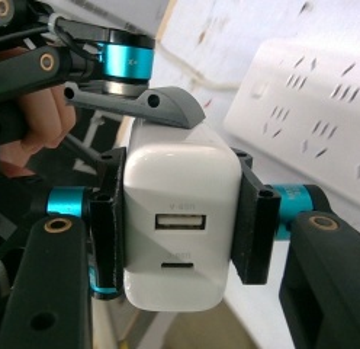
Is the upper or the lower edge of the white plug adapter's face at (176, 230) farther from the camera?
Lower.
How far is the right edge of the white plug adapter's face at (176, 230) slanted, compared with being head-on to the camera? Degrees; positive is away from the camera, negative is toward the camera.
7
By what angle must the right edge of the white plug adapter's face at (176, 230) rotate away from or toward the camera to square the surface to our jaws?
0 deg.
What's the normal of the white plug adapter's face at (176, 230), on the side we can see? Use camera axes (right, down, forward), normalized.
[0.12, 0.28, -0.95]
